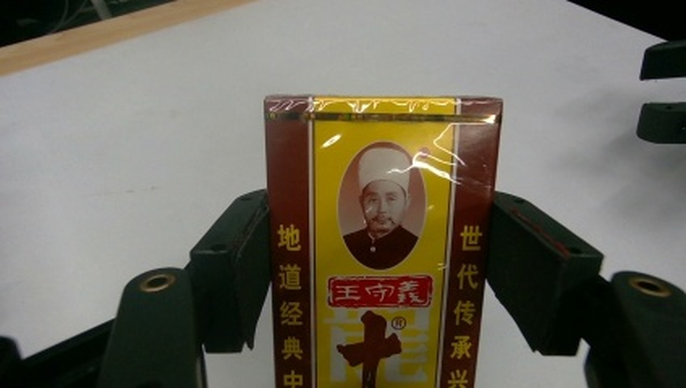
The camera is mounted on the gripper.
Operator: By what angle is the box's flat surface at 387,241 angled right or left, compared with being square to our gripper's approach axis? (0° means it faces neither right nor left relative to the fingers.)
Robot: 0°
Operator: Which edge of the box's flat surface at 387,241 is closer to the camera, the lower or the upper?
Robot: upper
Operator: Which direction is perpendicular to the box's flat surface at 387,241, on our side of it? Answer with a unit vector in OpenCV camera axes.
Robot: [0.00, 0.18, -0.98]
